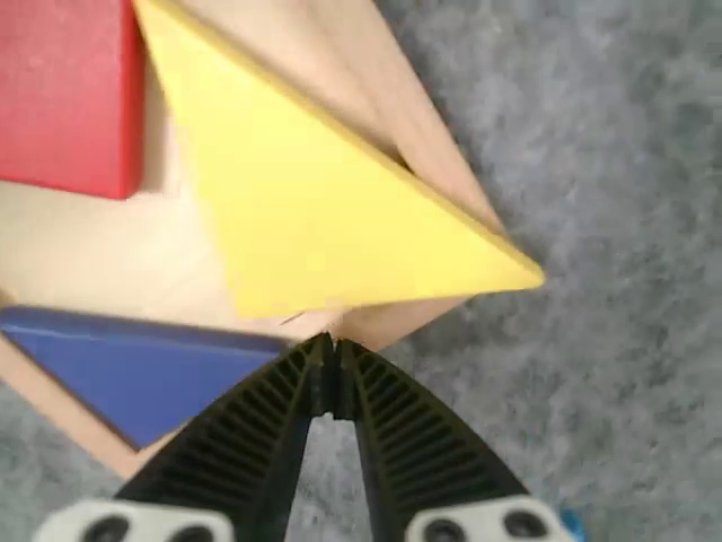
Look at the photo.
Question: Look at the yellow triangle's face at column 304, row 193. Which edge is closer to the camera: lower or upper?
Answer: Upper

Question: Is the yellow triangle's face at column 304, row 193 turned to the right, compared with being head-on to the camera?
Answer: No

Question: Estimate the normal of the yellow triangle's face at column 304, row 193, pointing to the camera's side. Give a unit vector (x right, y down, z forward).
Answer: (-0.13, 0.45, -0.88)

